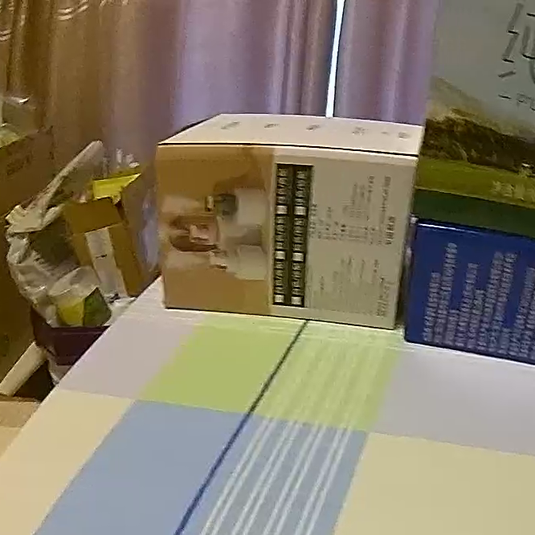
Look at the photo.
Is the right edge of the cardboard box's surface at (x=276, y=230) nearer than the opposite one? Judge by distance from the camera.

Yep.

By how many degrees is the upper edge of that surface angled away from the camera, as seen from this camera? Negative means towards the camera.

-19

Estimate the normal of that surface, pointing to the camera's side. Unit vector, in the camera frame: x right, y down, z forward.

x=-0.26, y=0.37, z=-0.89

